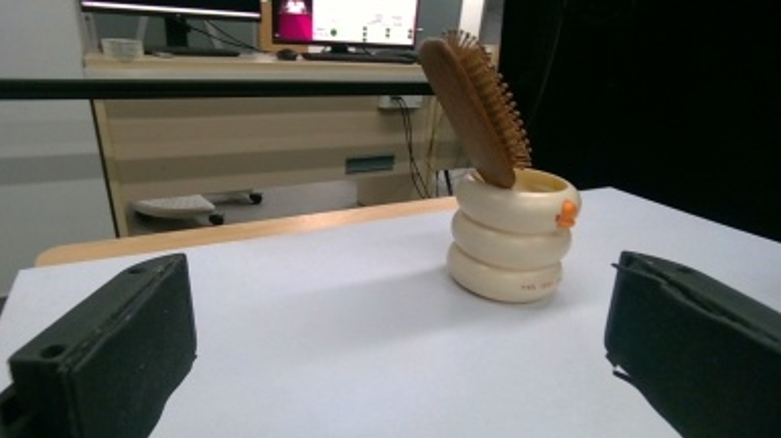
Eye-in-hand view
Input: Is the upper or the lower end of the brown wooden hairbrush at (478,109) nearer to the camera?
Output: the upper end
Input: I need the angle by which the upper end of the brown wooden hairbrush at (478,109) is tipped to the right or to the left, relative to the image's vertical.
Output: 26° to the left
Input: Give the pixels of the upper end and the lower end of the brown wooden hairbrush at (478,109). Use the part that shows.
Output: (439,31) and (515,184)
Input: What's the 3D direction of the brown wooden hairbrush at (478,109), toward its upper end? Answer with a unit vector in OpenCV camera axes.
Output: x=-0.50, y=-0.78, z=-0.37
